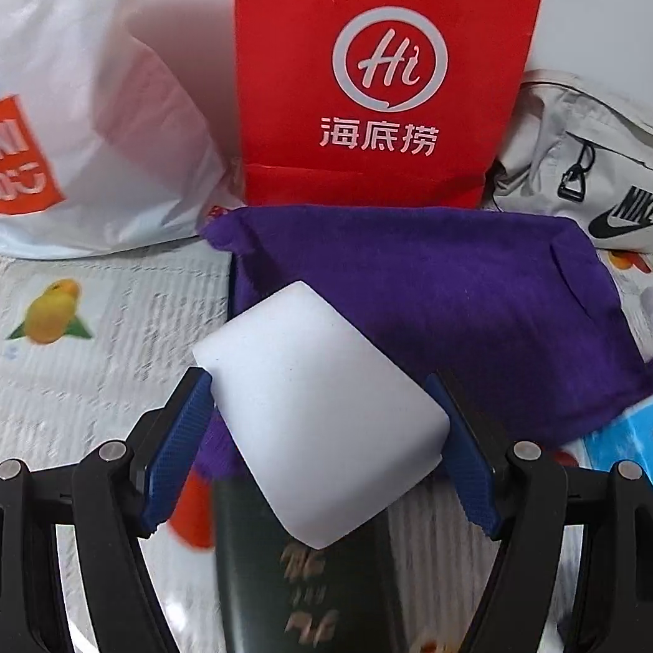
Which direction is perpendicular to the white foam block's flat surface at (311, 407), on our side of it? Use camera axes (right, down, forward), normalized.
[-0.21, -0.61, -0.76]
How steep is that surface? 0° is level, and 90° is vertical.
19 degrees.
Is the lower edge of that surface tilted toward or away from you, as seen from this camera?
Toward.
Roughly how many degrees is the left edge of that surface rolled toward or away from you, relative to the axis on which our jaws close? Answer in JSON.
{"direction": "away", "degrees": 14}
